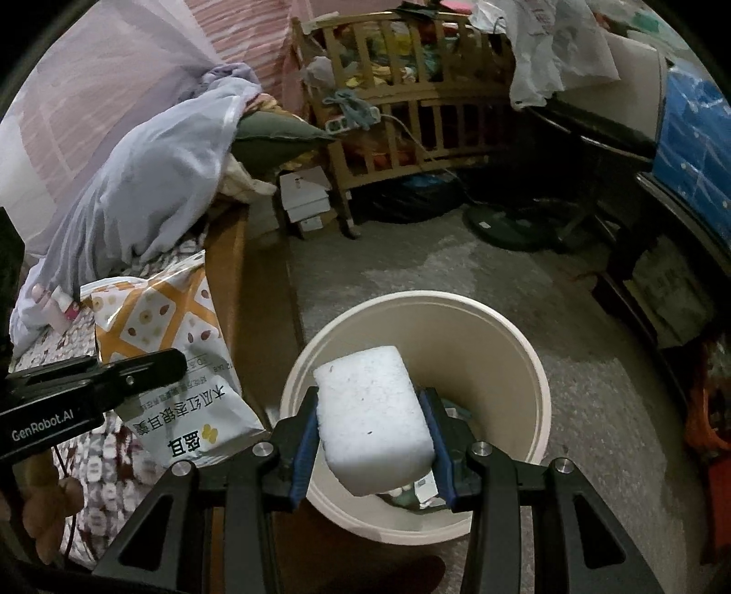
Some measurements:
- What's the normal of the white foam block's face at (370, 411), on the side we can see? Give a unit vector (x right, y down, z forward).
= [-0.18, -0.83, -0.52]
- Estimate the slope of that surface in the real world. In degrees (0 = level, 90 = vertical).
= 15°.
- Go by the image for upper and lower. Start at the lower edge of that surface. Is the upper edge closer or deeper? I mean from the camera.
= Deeper.
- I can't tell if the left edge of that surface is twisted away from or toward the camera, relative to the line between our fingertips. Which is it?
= Away from the camera.
